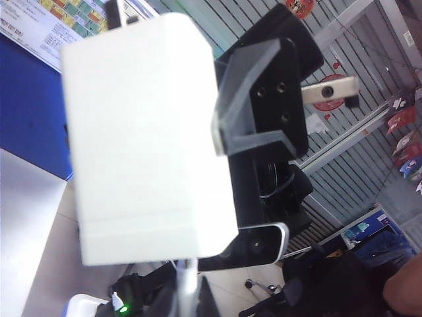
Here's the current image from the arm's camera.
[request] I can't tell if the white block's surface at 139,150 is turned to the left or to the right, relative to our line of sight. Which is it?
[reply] left
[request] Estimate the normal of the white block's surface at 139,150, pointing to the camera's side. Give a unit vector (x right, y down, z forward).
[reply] (-0.28, -0.06, -0.96)
